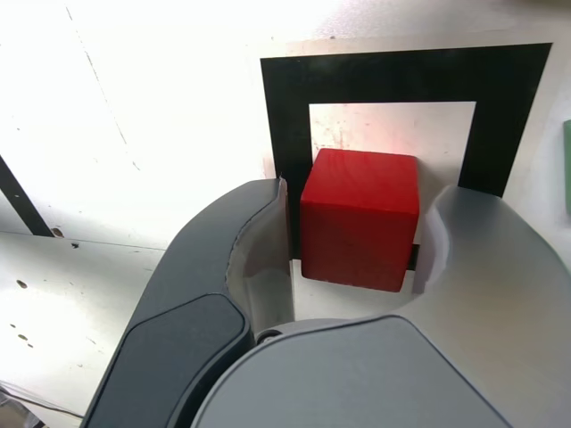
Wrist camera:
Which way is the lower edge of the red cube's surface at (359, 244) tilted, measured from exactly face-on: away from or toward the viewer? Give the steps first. Normal (right, down, forward): [-0.28, 0.50, -0.82]
Result: away from the viewer
